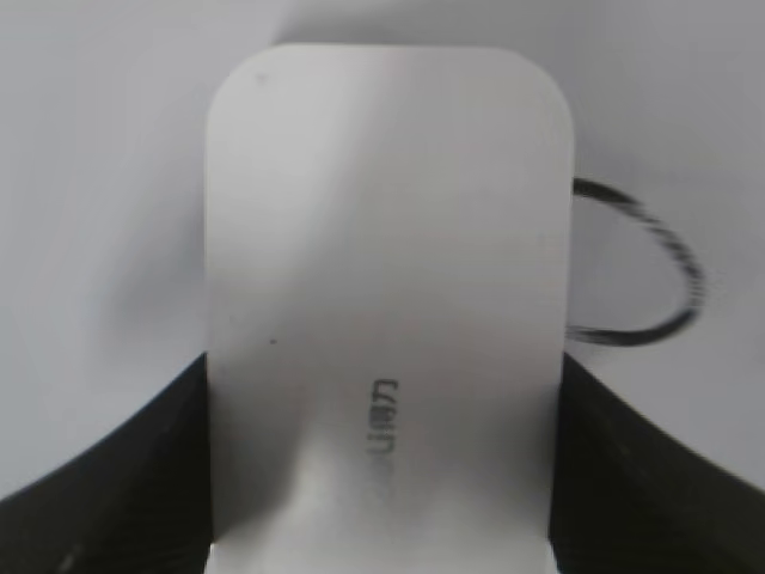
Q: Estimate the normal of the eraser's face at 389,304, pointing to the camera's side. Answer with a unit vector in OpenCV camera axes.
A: (0.02, 0.20, -0.98)
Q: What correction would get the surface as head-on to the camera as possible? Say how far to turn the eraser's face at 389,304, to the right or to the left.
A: turn it 2 degrees to the left
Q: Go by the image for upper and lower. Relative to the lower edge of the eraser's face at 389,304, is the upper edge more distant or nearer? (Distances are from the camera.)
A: nearer
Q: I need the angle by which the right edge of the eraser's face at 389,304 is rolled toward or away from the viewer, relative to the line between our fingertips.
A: 0 degrees
